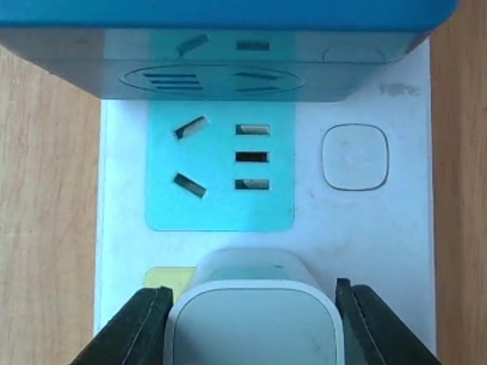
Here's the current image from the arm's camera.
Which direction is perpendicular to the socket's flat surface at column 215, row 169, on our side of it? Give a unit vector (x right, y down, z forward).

x=-0.01, y=0.01, z=-1.00

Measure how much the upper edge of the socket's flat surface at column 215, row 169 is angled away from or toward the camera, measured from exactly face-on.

1° away from the camera.

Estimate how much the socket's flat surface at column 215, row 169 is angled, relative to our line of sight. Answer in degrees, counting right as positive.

-3

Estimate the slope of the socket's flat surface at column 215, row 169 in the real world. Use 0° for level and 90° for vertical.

0°.

